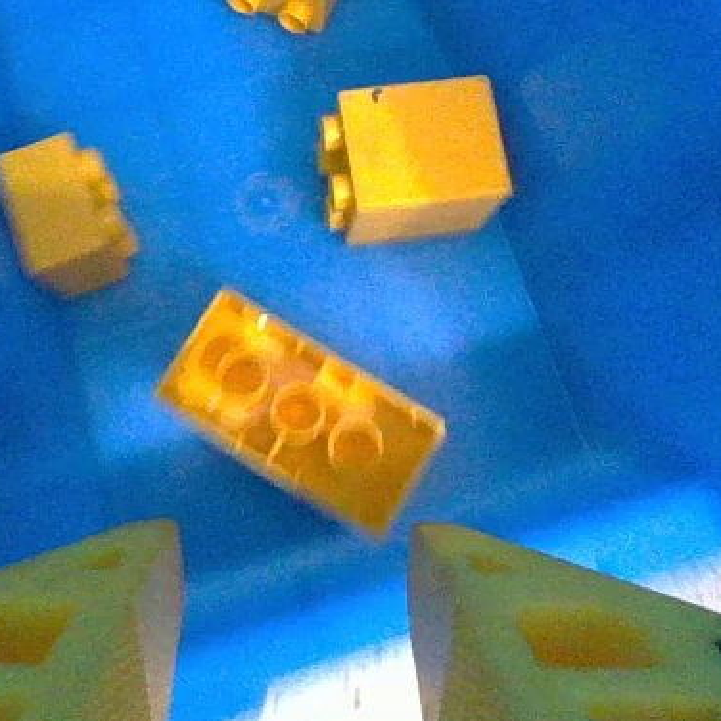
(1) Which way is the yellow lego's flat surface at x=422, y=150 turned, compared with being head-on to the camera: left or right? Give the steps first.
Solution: Normal (right, down, forward): (0.11, -0.09, -0.99)
Result: Right
